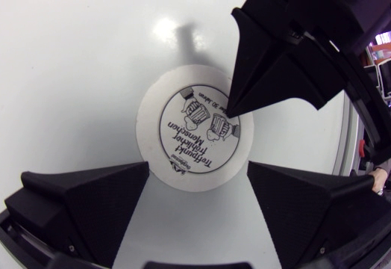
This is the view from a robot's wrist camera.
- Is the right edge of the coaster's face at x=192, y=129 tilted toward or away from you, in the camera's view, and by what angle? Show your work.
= Normal (right, down, forward): (0.36, 0.04, -0.93)
Result: Away from me by 20 deg
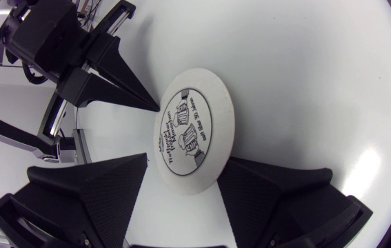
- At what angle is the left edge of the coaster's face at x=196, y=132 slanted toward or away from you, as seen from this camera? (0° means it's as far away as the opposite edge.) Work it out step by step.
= Normal (right, down, forward): (-0.72, -0.11, -0.69)
Result: Away from me by 46 deg
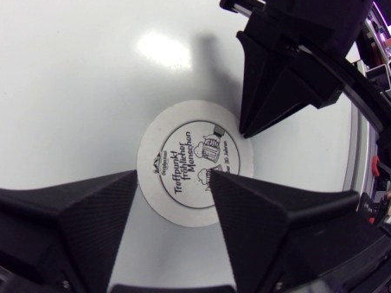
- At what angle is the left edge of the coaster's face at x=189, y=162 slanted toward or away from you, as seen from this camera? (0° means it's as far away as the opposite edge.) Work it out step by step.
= Normal (right, down, forward): (0.38, -0.05, -0.92)
Result: Toward me by 21 deg
